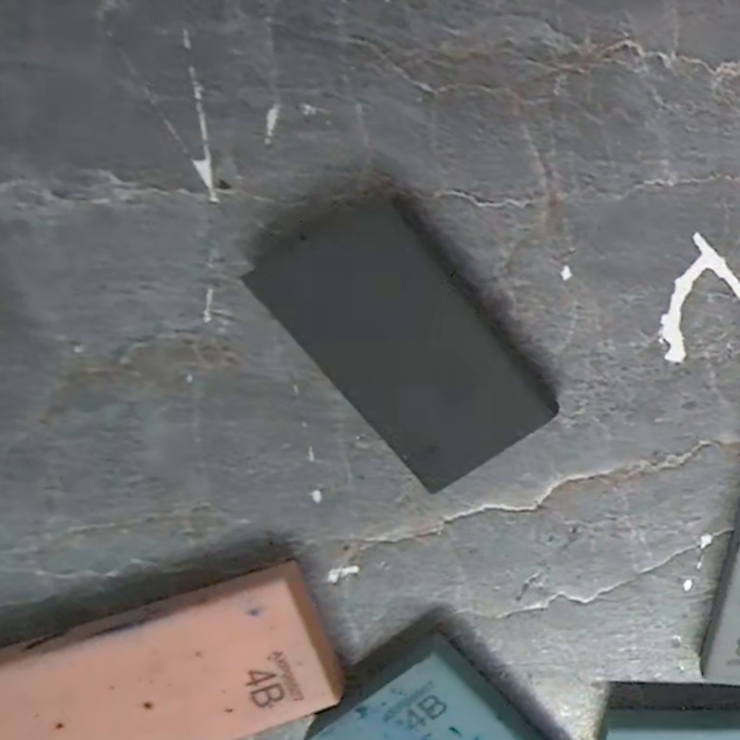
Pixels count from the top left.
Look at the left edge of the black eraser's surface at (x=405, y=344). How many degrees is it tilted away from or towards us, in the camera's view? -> away by 8°
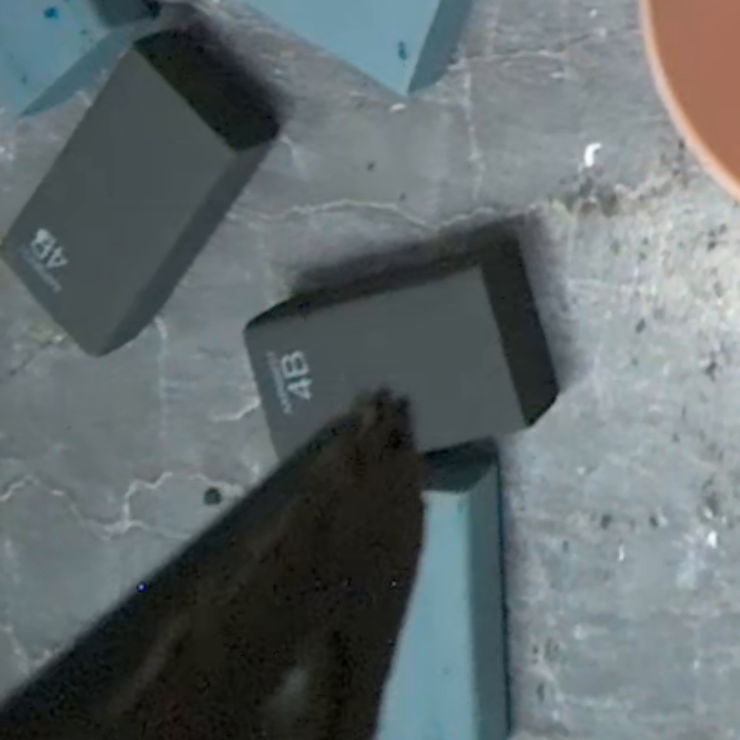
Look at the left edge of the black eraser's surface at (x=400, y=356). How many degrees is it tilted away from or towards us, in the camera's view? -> away by 37°
